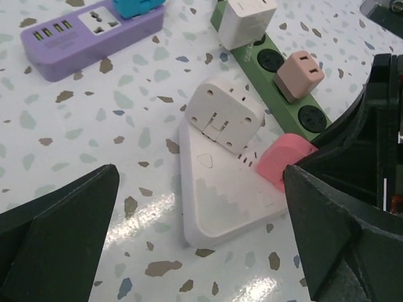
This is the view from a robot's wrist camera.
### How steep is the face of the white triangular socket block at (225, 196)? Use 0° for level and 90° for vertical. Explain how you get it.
Normal (right, down, forward): (0.34, -0.49, -0.80)
Up: (0.24, -0.39, -0.89)
Result: 10°

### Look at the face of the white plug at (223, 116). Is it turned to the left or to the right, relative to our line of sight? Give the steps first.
Normal (right, down, forward): (-0.40, 0.63, -0.67)
Result: to the left

